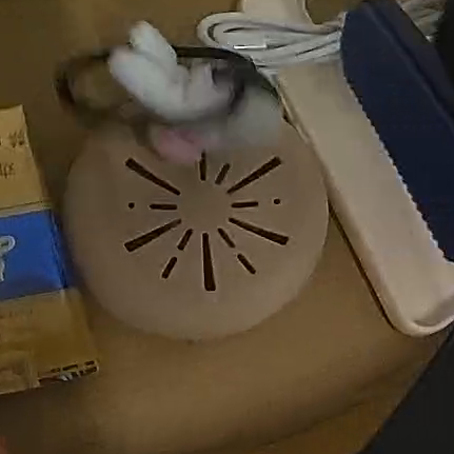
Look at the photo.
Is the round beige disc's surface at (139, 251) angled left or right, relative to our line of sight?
right
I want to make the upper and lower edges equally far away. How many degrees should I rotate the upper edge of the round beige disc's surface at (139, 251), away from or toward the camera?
turn it toward the camera by 7°
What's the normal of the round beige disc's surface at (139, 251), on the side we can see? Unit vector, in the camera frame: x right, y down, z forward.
x=0.31, y=-0.17, z=-0.94
